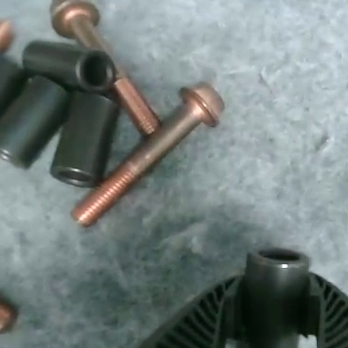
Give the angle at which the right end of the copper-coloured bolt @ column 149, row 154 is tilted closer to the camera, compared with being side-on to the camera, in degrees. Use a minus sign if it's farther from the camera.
-7
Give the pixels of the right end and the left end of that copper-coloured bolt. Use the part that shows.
column 214, row 89 and column 78, row 222
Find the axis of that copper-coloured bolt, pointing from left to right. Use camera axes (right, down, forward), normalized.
x=0.68, y=-0.72, z=0.13
